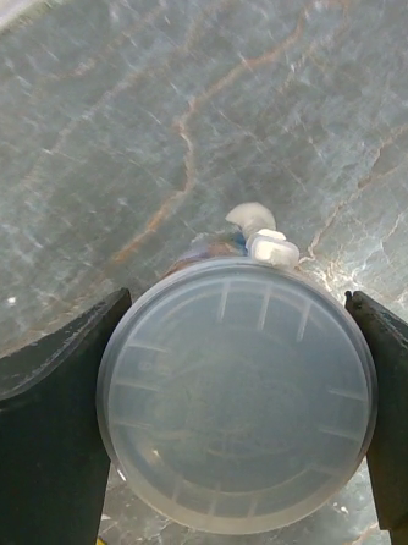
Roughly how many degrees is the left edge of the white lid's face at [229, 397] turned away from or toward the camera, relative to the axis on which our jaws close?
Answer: 1 degree toward the camera
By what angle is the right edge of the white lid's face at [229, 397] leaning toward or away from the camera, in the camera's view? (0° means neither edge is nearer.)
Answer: 0 degrees
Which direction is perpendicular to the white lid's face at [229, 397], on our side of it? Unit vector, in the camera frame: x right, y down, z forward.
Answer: (-0.05, -0.13, -0.99)
